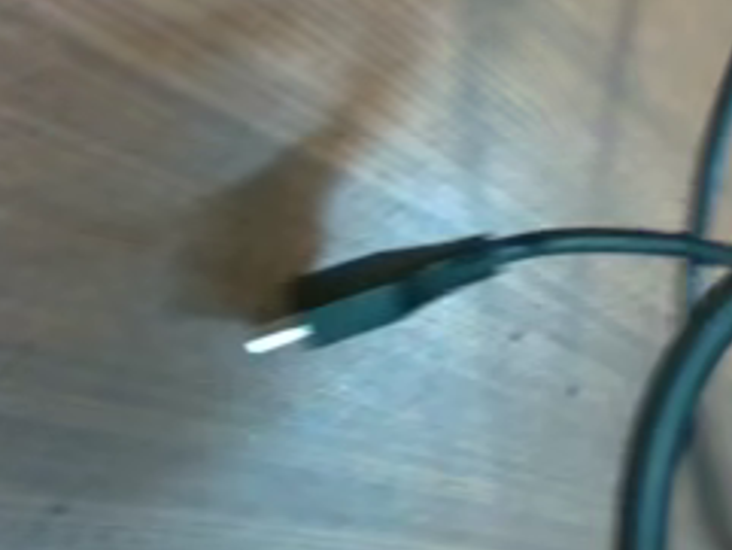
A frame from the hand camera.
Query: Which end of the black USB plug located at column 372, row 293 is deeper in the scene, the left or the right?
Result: the right end
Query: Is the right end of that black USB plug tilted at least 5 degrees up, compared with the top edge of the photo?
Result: yes
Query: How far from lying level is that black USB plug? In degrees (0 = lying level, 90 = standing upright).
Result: 0 degrees
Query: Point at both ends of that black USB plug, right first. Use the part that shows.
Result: column 492, row 246 and column 245, row 342
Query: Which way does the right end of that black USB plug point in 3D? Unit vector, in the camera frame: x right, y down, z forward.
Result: (0.82, -0.32, 0.48)
